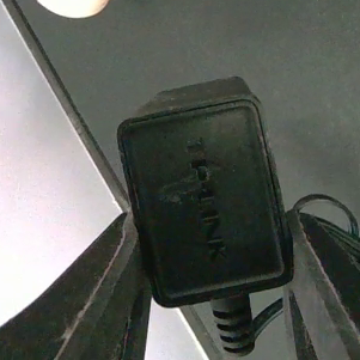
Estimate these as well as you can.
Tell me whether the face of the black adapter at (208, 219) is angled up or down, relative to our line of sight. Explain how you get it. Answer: Normal (right, down, forward): x=-0.09, y=0.18, z=-0.98
Result: Down.
